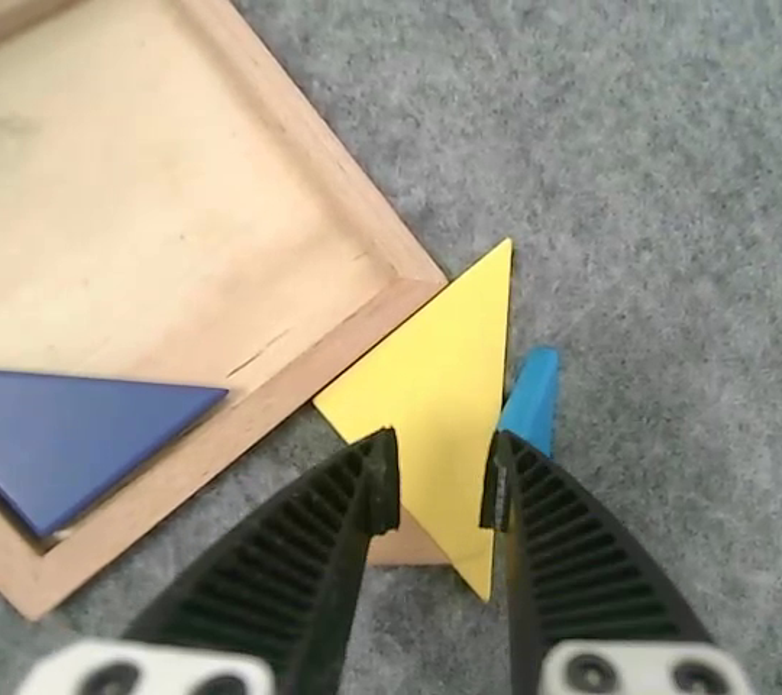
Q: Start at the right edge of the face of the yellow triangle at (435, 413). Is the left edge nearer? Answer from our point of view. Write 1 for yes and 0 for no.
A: 1
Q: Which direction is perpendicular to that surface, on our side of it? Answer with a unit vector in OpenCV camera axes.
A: [0.17, -0.10, -0.98]
